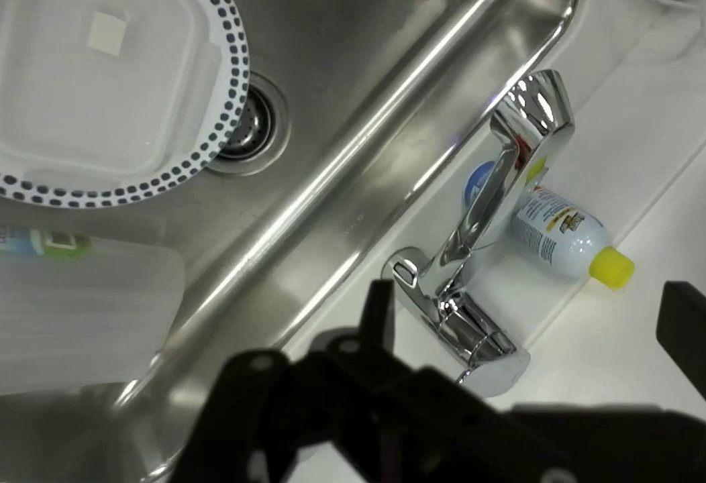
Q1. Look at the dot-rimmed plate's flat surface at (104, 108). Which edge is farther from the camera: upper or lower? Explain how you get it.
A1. Normal (right, down, forward): [0.49, 0.49, -0.72]
Result: Lower.

